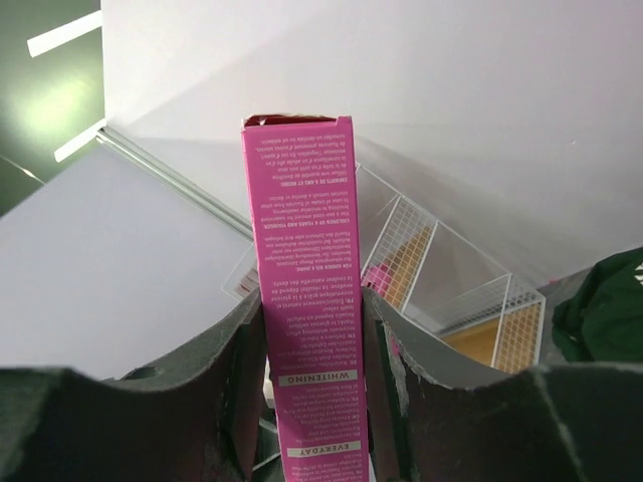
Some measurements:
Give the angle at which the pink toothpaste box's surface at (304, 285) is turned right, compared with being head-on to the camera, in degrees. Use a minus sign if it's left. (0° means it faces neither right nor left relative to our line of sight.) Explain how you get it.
Normal (right, down, forward): (0.04, 0.26, -0.97)
Result: 0
